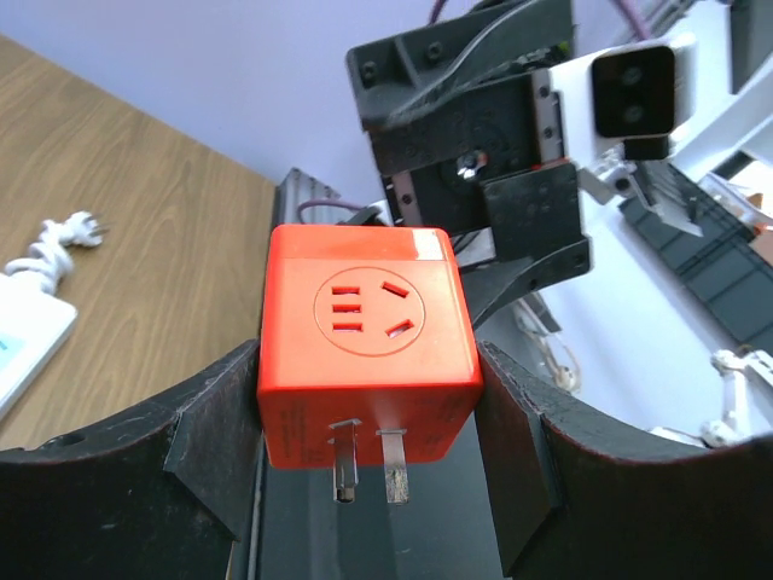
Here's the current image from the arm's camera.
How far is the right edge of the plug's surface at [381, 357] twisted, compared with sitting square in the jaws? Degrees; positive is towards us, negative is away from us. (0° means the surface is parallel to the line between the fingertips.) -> -9
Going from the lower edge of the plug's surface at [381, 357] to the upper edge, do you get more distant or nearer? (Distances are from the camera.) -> More distant.
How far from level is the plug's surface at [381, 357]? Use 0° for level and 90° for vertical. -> 31 deg.
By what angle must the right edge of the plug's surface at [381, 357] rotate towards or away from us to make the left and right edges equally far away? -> Turn it towards us by 9 deg.
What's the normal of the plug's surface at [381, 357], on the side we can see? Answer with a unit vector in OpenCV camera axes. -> x=0.15, y=-0.61, z=-0.78
